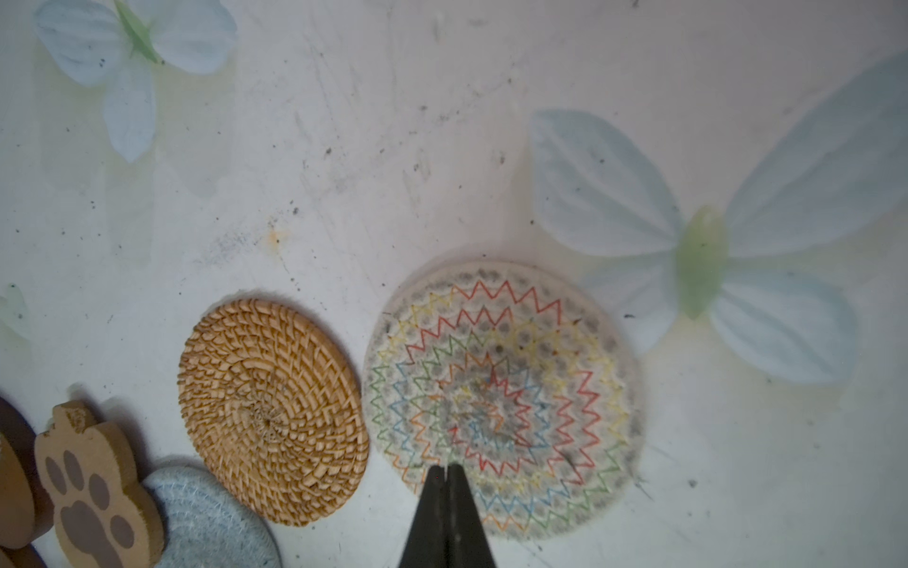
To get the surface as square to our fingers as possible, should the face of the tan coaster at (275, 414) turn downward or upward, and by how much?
Turn it down by 16 deg.

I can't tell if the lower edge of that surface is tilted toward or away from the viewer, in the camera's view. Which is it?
Away.

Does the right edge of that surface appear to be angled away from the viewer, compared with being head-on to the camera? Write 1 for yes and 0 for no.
0

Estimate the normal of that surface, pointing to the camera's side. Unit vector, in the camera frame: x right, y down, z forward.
x=-0.24, y=0.14, z=-0.96

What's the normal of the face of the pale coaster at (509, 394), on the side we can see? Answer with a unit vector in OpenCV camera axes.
x=-0.23, y=0.15, z=-0.96

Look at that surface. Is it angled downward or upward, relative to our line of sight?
Down.

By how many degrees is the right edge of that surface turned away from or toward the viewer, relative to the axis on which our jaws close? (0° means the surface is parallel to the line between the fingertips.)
Toward by 14 deg.

